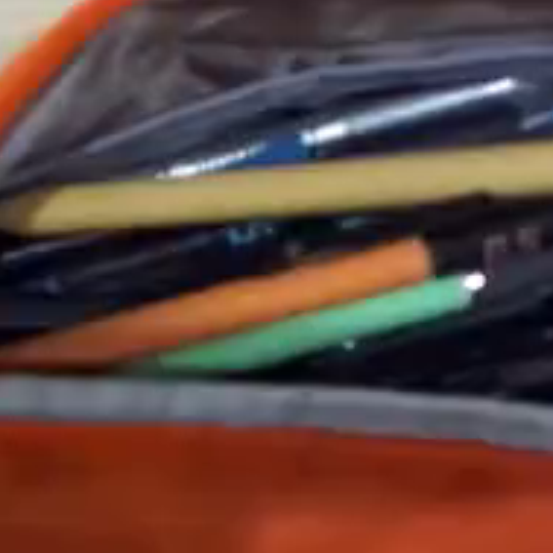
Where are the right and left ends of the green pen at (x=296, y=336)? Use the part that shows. (x=487, y=288) and (x=129, y=378)
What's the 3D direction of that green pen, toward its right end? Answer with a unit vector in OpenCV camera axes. (0.95, -0.25, 0.18)
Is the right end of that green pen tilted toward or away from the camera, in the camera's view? away
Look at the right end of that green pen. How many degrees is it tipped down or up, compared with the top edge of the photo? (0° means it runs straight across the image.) 14° up
